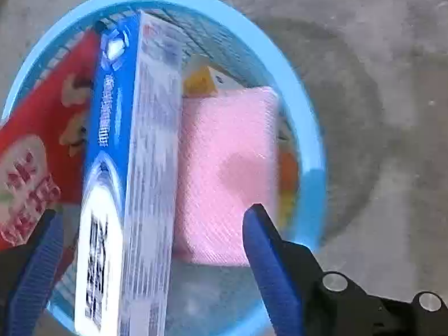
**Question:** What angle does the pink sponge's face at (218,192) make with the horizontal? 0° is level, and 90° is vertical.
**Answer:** 11°.

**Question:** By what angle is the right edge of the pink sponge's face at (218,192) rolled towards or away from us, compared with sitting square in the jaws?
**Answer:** Towards by 22°.

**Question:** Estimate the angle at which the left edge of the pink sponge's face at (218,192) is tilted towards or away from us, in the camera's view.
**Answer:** Away by 11°.

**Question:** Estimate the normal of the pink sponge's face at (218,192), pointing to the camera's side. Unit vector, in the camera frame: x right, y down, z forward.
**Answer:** x=-0.17, y=-0.02, z=-0.98

